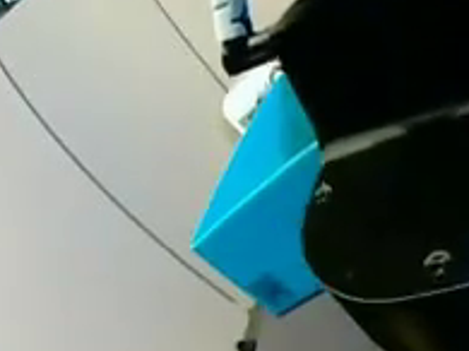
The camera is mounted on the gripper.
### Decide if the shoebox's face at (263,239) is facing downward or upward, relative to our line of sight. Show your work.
Normal (right, down, forward): (-0.30, 0.62, -0.73)
Result: down

